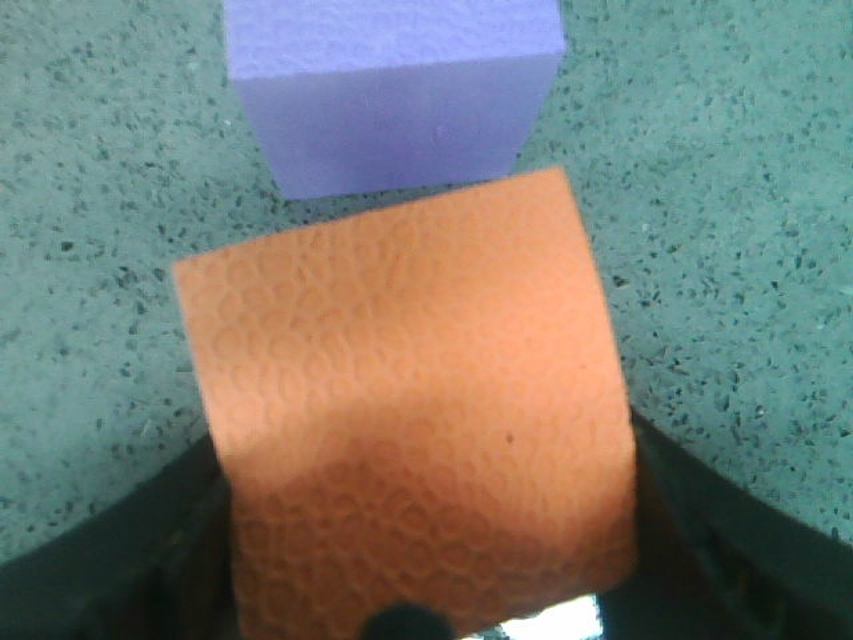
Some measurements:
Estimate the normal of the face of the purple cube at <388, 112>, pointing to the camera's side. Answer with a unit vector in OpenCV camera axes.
[0.12, 0.98, -0.16]
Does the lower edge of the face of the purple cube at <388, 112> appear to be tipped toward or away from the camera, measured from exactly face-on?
Away.
